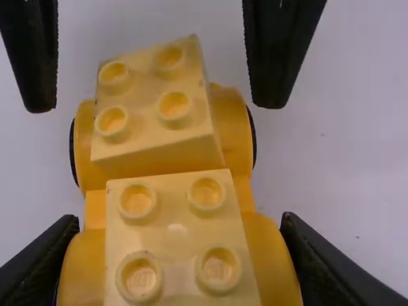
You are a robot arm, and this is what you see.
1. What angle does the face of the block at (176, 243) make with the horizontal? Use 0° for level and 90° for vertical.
5 deg.
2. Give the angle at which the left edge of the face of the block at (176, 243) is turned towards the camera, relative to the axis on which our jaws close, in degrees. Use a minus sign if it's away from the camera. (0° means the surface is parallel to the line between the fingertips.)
-3
